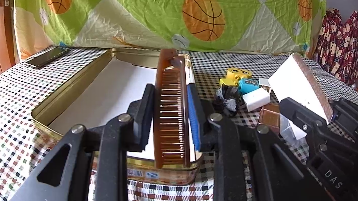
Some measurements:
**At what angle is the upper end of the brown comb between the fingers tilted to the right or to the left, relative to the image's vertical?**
right by 1°

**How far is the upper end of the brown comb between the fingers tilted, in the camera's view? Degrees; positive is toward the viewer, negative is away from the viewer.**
-19

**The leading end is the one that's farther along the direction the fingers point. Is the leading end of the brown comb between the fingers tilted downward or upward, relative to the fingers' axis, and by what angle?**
up by 36°

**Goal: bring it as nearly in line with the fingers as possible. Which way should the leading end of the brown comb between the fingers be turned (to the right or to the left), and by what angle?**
turn it left by 1°

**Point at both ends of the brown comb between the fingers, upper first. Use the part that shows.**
[171, 49] and [169, 168]

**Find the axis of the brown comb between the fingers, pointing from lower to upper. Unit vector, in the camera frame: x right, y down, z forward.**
x=-0.02, y=-0.94, z=0.33

